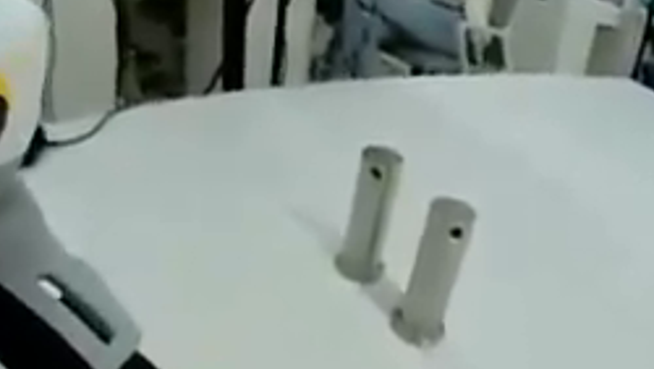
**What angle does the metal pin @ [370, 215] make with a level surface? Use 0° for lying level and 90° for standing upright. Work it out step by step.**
Ends: upper [384, 147]; lower [354, 282]
Axis, lower to upper (right, down, forward): x=0.14, y=-0.88, z=-0.46
Up: x=0.14, y=-0.87, z=-0.47
Result: 89°

